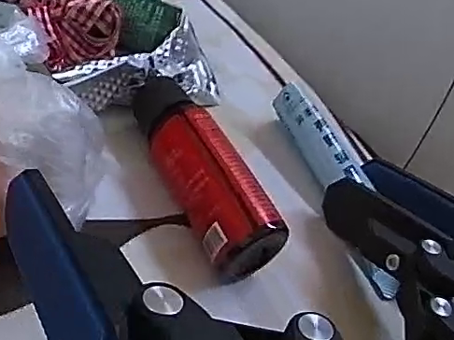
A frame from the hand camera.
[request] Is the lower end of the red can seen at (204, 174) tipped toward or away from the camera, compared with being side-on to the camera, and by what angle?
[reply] 30 degrees toward
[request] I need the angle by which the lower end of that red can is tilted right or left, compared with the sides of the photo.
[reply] 33 degrees right
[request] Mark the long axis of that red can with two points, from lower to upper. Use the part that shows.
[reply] (261, 267) and (142, 84)
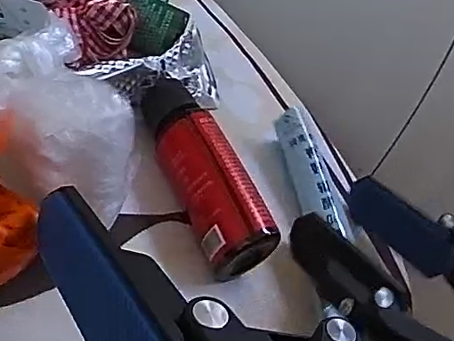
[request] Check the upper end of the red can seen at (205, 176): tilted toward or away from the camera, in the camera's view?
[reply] away
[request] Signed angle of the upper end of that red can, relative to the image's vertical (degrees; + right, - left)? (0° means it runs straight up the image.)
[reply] -27
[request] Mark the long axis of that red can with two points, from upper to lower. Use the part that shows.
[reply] (155, 84) and (249, 270)
